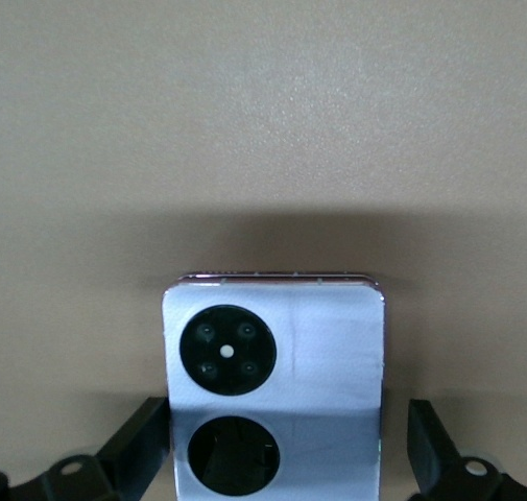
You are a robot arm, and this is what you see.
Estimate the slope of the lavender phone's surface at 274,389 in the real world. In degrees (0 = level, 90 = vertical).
1°
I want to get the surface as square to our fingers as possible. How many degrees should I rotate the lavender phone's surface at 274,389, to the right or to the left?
0°
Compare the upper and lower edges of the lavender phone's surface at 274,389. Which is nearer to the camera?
The upper edge
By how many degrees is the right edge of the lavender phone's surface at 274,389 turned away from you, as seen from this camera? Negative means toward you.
-5
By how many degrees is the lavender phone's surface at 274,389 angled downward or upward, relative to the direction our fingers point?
Downward by 6°
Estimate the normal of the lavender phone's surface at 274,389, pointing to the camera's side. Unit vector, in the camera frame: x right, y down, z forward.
x=-0.12, y=0.17, z=-0.98
